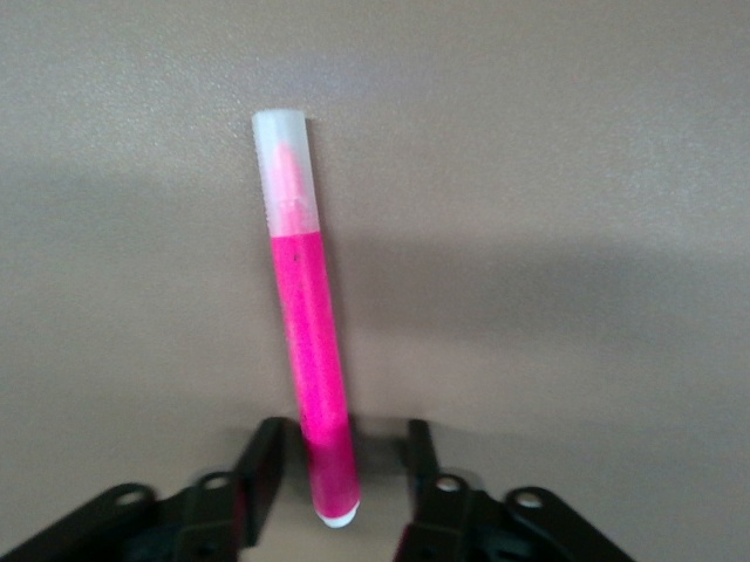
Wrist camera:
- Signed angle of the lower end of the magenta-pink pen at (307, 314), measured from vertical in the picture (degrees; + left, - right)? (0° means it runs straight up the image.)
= -9
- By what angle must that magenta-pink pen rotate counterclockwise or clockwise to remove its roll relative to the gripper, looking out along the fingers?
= turn it clockwise by 7 degrees
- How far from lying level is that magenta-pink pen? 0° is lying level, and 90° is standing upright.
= 1 degree
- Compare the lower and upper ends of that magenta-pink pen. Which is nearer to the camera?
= upper
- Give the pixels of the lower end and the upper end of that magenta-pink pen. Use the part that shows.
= (342, 526) and (274, 109)
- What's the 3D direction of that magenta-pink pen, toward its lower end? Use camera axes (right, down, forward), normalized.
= [0.14, 0.98, 0.13]
